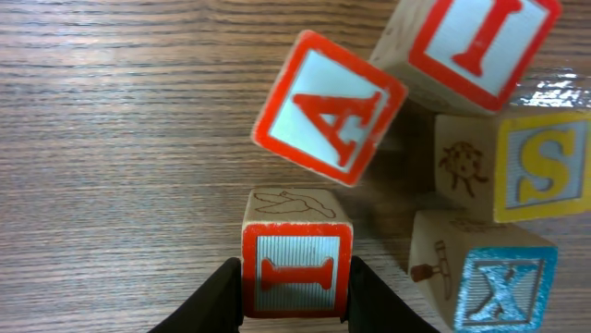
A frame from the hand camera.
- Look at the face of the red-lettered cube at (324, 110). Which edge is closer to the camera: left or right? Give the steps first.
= Normal (right, down, forward): [0.07, 0.22, -0.97]
Result: the left edge
